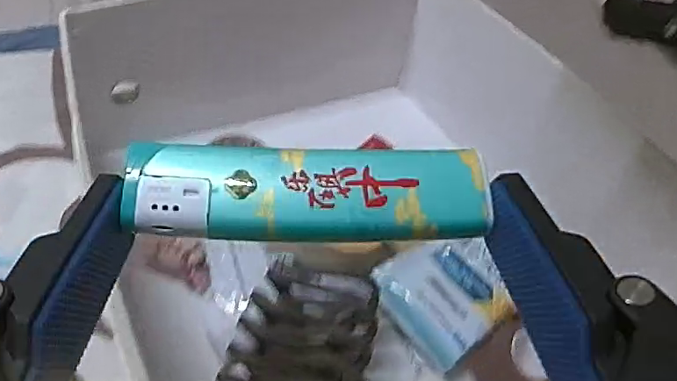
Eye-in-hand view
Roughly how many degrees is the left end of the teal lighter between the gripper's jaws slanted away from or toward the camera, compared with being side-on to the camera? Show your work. Ends: left 121,189; right 492,192
Axis, right to left (right, down, forward): x=-1.00, y=0.00, z=-0.09
Result: toward by 2 degrees
